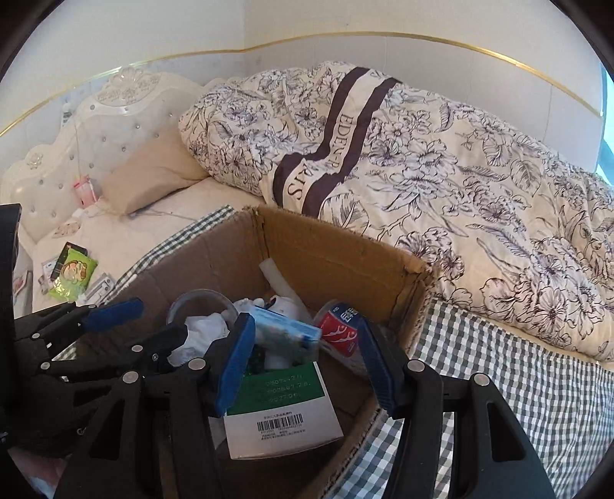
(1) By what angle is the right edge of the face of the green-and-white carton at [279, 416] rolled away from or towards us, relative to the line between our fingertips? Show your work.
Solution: Normal (right, down, forward): [-0.02, -0.77, -0.63]
Line between the fingertips: [1.00, 0.00, 0.00]
Result: Towards by 2°.
